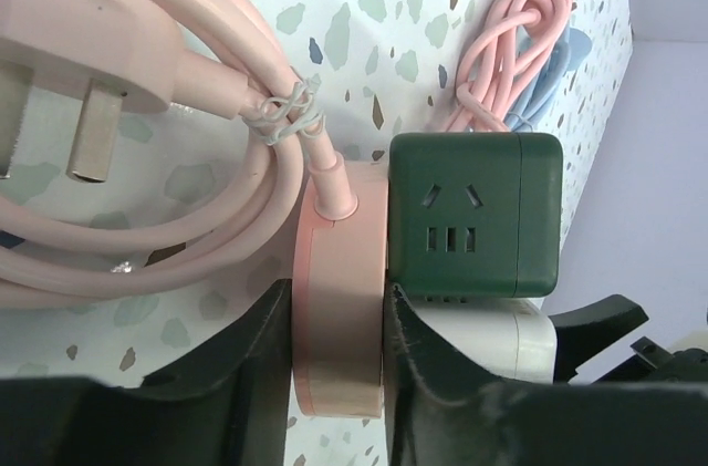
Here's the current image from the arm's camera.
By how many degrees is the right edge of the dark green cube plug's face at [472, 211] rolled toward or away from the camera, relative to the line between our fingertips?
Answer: 5 deg toward the camera.
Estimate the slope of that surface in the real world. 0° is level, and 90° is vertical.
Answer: 59 deg.
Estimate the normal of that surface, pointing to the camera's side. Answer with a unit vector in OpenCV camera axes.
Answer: [-0.10, 0.04, -0.99]
